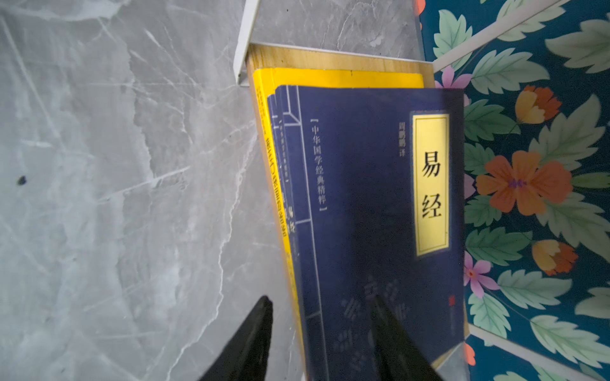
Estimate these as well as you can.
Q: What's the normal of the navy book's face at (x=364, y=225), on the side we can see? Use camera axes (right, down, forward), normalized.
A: x=0.33, y=0.04, z=-0.94
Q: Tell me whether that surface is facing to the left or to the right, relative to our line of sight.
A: To the right
